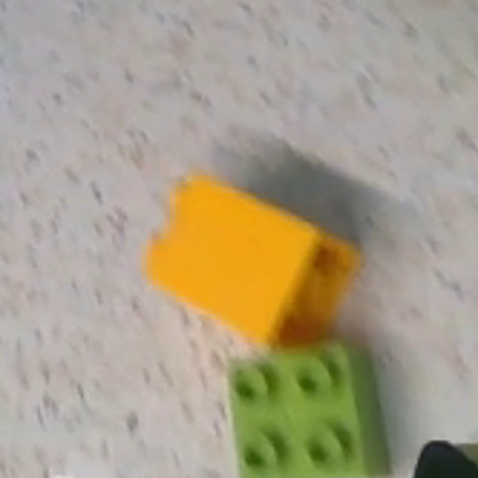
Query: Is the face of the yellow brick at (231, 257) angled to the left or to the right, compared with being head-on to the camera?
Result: to the left
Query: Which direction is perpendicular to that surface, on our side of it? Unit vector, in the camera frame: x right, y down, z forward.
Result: (-0.40, -0.16, -0.90)
